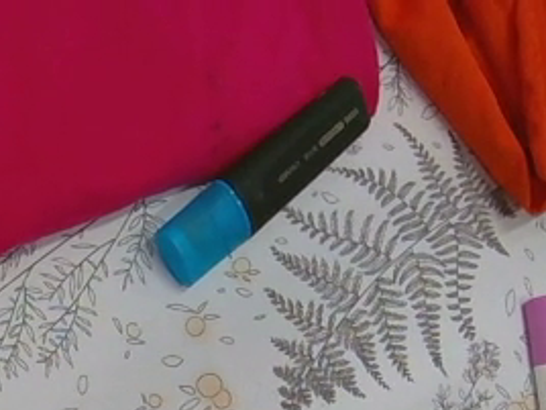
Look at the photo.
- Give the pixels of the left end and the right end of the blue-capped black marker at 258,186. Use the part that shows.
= 164,267 and 364,93
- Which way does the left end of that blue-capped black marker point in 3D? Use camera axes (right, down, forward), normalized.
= x=-0.63, y=0.54, z=-0.56
